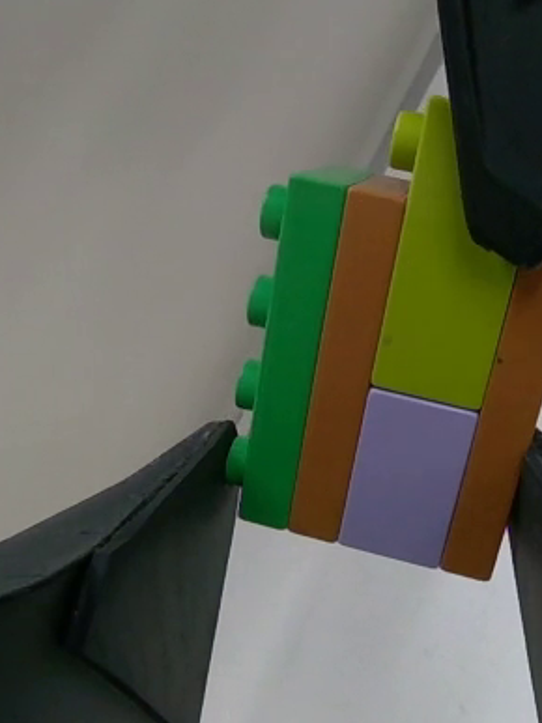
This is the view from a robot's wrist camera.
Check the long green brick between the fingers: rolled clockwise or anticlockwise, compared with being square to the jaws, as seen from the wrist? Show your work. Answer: Ends: upper (315, 163); lower (259, 525)
Axis, lower to upper (right, down, forward): (0.13, -0.93, -0.35)
Fingers: (0.10, -0.78, 0.62)
Result: clockwise
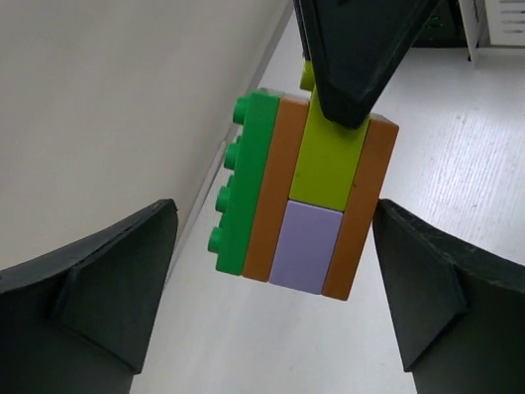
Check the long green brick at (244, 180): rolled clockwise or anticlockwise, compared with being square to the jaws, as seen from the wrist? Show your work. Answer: Ends: upper (263, 90); lower (225, 272)
Axis, lower to upper (right, down, forward): (0.20, -0.93, -0.29)
Fingers: (0.03, -0.83, 0.56)
Result: clockwise
